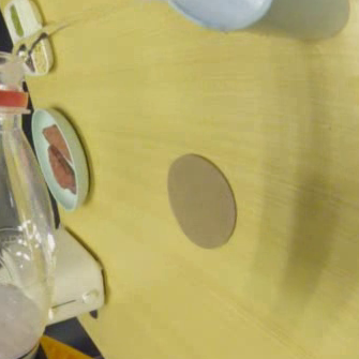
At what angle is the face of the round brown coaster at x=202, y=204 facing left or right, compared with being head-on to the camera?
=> left by 51 degrees
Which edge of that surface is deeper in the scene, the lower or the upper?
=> lower
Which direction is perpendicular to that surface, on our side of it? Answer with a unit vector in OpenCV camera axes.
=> x=-0.77, y=0.26, z=-0.58
